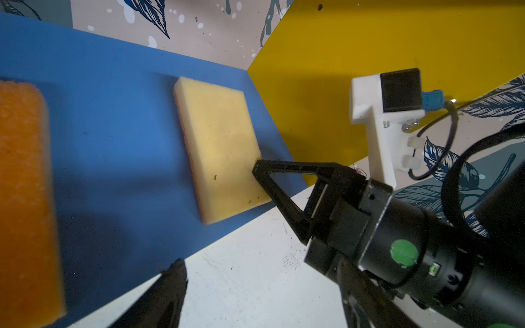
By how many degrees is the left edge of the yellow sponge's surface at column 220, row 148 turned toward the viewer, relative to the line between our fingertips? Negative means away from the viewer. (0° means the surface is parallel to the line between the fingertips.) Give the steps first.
Normal (right, down, forward): x=0.65, y=-0.25, z=-0.72
Line between the fingertips: x=1.00, y=0.00, z=0.02
Result: 40
